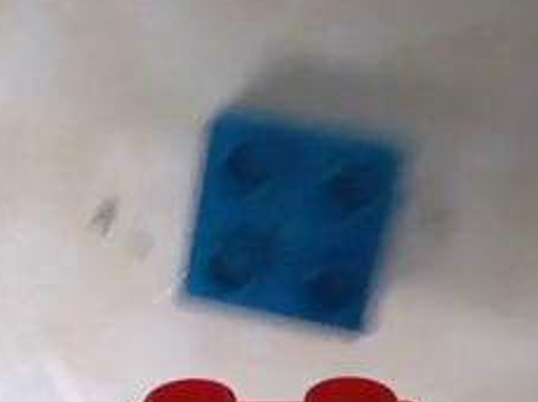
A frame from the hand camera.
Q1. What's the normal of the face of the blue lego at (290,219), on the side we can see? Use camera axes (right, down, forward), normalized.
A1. x=-0.14, y=0.08, z=-0.99

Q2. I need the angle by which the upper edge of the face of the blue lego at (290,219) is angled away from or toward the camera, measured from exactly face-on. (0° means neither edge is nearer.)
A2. Toward the camera by 6 degrees.

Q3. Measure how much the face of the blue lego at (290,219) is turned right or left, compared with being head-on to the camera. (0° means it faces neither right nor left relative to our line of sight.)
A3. Left by 7 degrees.

